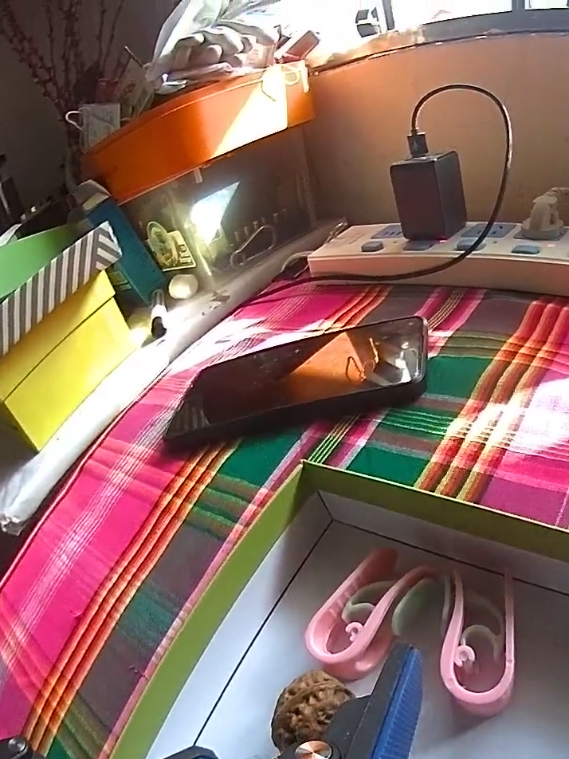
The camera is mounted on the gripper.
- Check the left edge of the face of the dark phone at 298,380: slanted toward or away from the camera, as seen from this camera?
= away
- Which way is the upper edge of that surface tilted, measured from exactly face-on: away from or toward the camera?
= away
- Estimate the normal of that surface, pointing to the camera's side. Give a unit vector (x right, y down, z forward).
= x=-0.38, y=-0.79, z=-0.49
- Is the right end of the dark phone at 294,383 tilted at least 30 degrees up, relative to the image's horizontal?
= no
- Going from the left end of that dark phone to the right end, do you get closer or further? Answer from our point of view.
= closer
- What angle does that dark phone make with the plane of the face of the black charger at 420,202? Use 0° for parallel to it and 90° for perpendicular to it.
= 25 degrees
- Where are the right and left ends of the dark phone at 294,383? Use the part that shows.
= 432,354 and 160,423
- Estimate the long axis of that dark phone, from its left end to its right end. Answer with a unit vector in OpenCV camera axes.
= x=0.91, y=-0.21, z=-0.35
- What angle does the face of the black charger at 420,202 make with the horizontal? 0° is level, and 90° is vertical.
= 89 degrees
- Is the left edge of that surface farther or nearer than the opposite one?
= farther
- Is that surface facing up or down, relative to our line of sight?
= down
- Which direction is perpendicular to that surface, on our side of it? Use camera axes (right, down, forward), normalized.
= x=-0.54, y=0.62, z=-0.57
